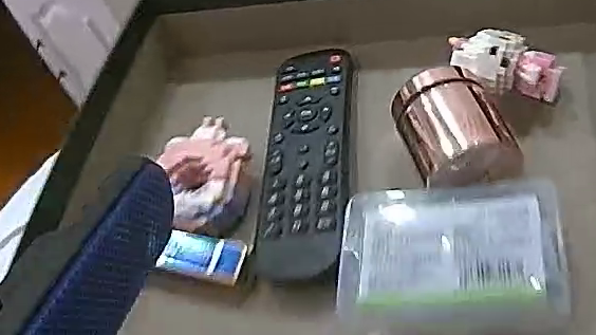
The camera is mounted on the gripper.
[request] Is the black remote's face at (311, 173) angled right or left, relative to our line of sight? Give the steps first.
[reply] Normal (right, down, forward): [-0.34, -0.61, -0.72]
Result: Left.
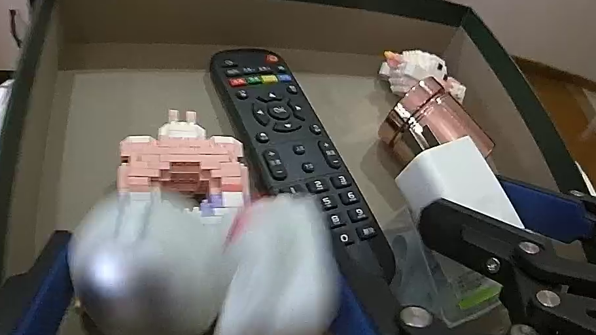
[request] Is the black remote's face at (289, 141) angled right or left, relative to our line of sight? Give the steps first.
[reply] Normal (right, down, forward): [0.28, -0.59, -0.76]
Result: Right.
